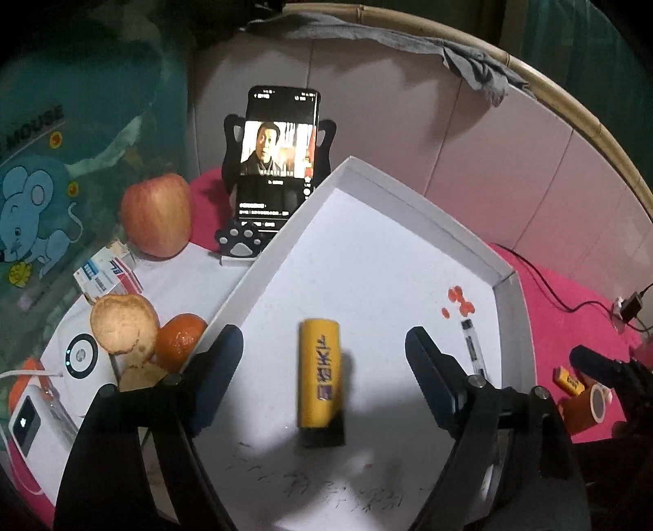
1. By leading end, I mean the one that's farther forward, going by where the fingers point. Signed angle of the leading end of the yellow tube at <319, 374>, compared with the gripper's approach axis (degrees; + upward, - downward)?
41
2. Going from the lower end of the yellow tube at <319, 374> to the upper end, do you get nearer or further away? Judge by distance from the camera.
further away
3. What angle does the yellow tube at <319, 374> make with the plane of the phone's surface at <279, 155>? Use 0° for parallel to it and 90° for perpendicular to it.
41 degrees
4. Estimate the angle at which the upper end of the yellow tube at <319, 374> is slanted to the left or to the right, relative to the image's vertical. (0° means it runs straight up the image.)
left by 1 degree
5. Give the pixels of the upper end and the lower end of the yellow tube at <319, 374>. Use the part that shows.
<318, 319> and <320, 428>
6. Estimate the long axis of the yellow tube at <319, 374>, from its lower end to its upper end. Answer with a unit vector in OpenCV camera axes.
(-0.03, -0.83, 0.56)
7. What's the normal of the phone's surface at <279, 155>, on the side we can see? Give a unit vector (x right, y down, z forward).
(0.20, 0.14, -0.97)
